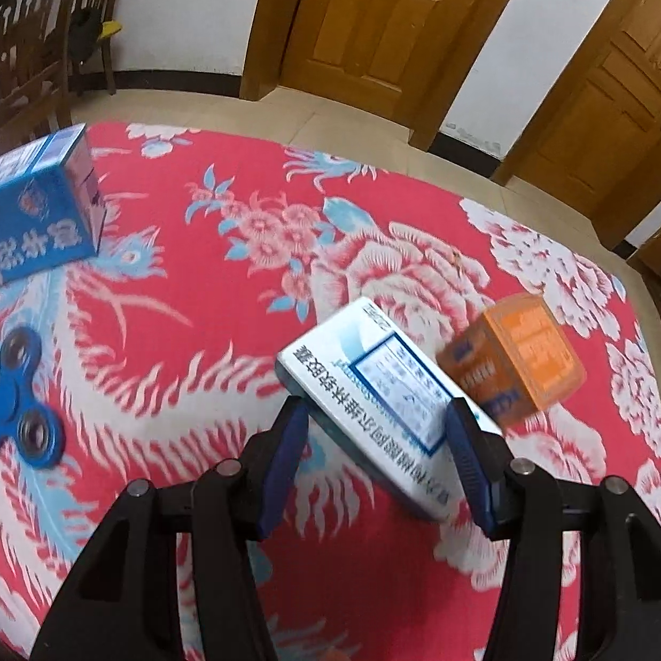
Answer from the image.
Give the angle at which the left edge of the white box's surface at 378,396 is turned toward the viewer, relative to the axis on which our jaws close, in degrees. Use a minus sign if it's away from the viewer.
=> 18
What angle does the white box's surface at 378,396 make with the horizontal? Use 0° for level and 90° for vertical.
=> 4 degrees.
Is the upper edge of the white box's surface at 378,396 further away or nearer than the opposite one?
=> Further away.
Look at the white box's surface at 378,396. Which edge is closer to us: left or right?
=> Left.
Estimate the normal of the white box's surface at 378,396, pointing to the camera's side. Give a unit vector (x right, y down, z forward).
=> (0.19, -0.43, -0.89)
